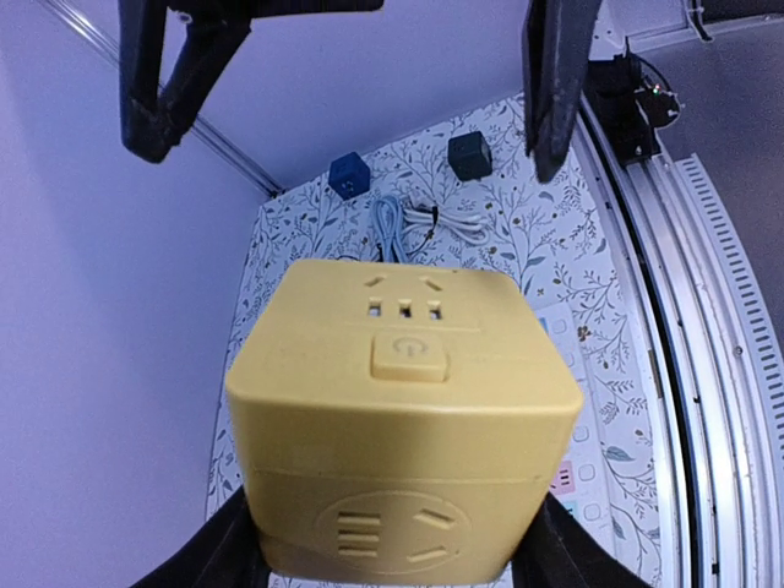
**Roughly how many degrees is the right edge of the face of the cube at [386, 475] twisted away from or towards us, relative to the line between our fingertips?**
0 degrees

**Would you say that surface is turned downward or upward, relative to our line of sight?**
down

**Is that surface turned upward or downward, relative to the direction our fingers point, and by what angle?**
up by 2 degrees

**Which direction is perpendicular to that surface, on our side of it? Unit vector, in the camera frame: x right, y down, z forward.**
x=0.00, y=0.40, z=-0.92

